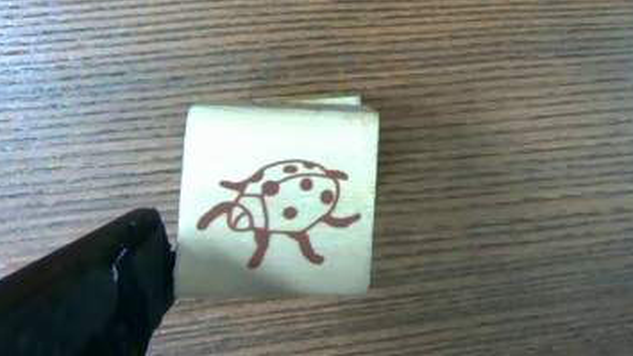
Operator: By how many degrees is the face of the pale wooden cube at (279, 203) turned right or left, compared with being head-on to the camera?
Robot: 7 degrees left.
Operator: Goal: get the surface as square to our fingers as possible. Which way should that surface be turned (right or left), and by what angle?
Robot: Turn it 10 degrees left.
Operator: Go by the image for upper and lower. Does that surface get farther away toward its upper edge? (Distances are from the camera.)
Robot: No.
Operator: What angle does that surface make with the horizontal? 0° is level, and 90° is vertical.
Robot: 2 degrees.
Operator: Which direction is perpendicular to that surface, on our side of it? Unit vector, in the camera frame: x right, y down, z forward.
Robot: x=-0.07, y=0.20, z=-0.98
